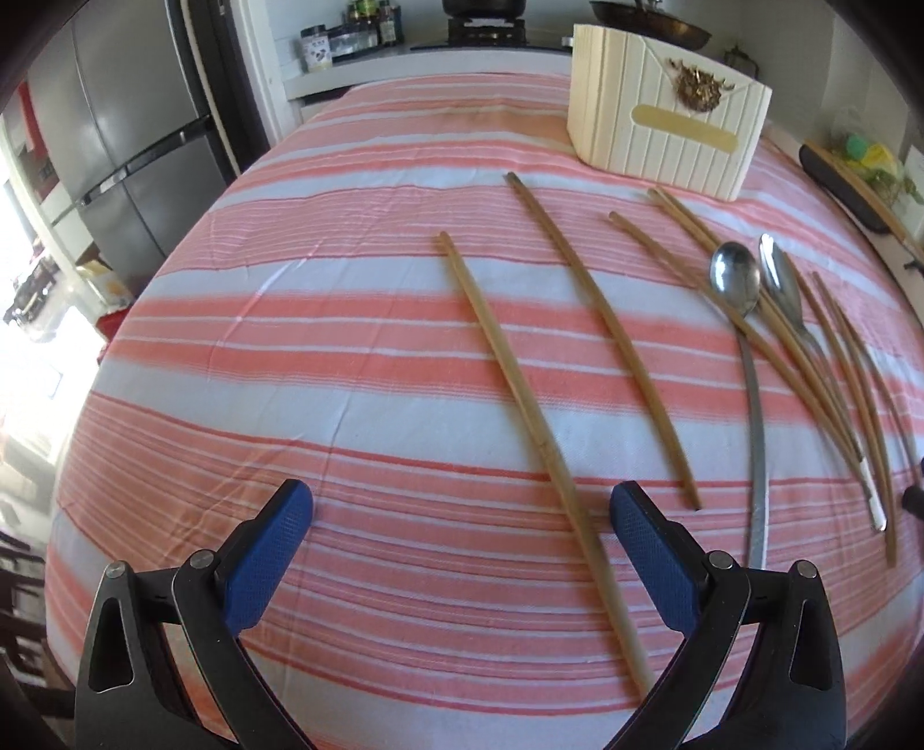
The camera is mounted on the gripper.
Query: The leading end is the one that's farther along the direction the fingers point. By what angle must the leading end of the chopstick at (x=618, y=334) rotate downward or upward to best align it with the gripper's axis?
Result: Turn it downward by 43 degrees.
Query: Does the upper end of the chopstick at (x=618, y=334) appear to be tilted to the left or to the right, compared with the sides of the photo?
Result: To the left.
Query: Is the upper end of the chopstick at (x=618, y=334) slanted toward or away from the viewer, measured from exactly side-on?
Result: Away from the viewer.
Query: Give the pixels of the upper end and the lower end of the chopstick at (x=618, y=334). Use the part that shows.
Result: (x=508, y=173) and (x=698, y=510)
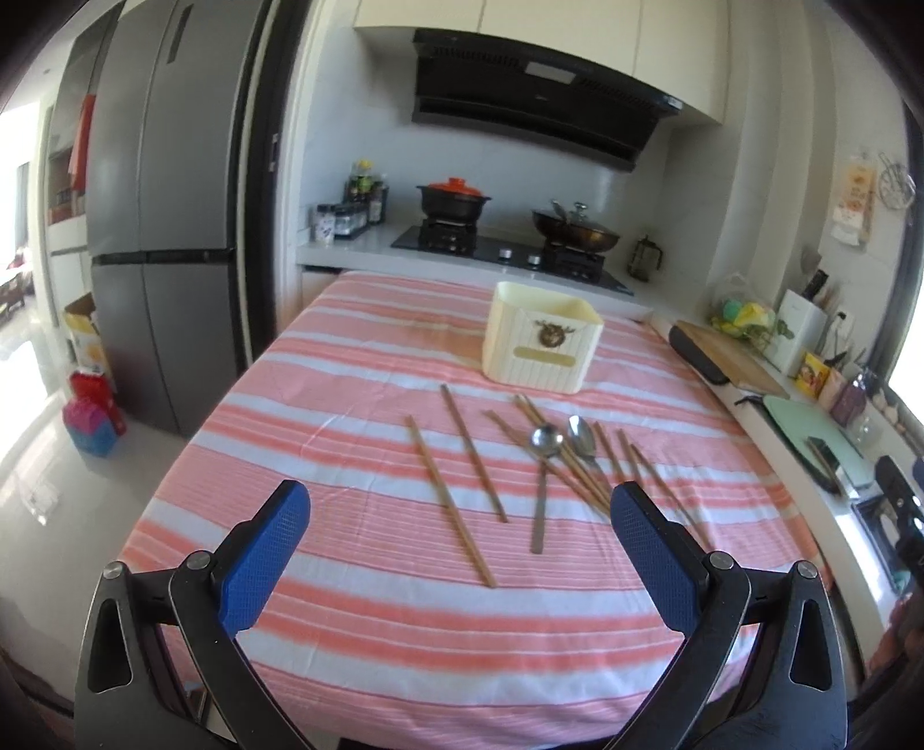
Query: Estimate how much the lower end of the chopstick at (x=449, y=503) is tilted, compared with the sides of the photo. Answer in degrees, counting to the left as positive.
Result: -27
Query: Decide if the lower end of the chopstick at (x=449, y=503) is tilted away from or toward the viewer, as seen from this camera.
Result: Toward the viewer.
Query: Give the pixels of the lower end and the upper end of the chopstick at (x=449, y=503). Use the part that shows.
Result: (x=493, y=588) and (x=407, y=416)
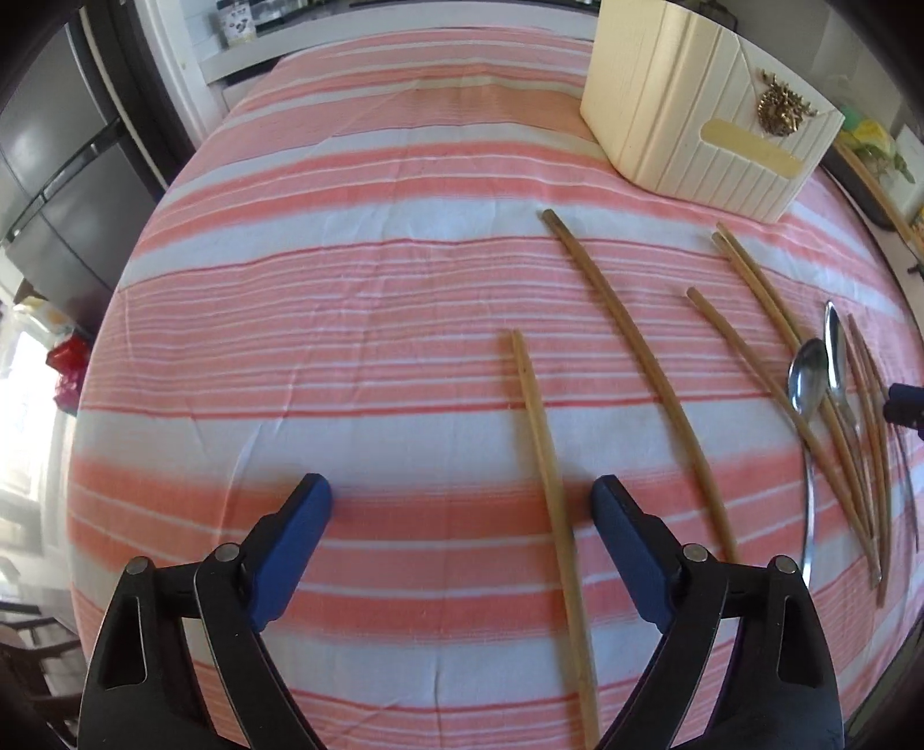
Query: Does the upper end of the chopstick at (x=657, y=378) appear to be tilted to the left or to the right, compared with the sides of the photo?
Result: To the left.
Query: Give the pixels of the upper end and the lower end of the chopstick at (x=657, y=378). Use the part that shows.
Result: (x=545, y=210) and (x=735, y=563)
